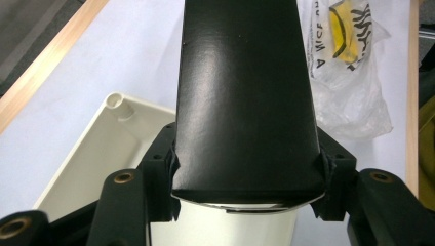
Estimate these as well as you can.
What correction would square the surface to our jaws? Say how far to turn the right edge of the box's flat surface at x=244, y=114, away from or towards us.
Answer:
Turn it 2 deg away from us
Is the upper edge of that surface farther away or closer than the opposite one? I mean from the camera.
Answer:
Farther away
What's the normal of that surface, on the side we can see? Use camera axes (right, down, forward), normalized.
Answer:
x=-0.04, y=-0.36, z=-0.93
